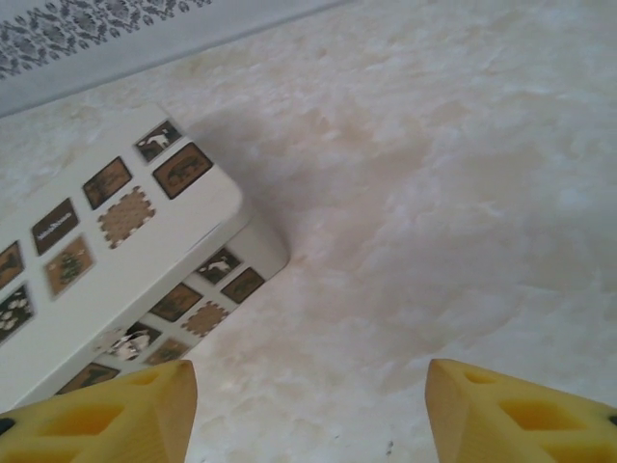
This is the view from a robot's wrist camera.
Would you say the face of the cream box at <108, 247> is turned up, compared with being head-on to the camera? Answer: yes
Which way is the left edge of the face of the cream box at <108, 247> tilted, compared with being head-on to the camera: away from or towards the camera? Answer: away
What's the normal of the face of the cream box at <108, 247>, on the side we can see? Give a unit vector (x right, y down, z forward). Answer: (-0.33, -0.49, -0.81)
